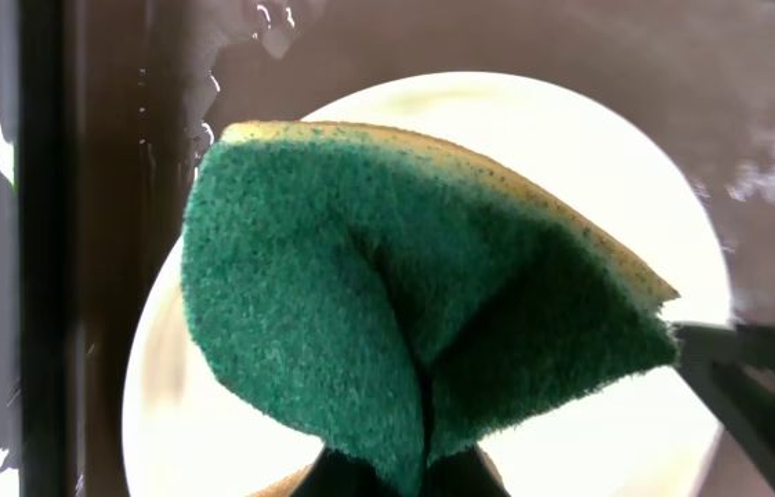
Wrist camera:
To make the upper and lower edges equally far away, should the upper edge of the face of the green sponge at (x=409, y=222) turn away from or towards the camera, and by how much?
0 degrees.
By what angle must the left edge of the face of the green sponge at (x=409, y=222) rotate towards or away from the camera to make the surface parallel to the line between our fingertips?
Turn it 1 degree towards the camera.
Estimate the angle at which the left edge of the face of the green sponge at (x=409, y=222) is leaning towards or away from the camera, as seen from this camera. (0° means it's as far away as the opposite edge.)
0 degrees.
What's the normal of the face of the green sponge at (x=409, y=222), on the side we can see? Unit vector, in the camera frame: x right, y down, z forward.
x=-0.06, y=0.05, z=-1.00
